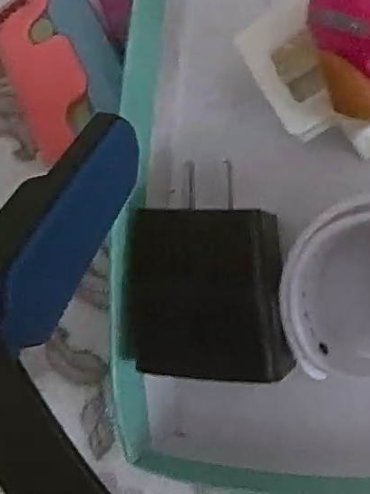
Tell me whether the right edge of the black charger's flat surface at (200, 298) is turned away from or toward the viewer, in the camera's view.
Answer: Toward.
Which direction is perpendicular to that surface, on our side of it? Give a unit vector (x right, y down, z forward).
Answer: x=-0.35, y=-0.02, z=-0.94
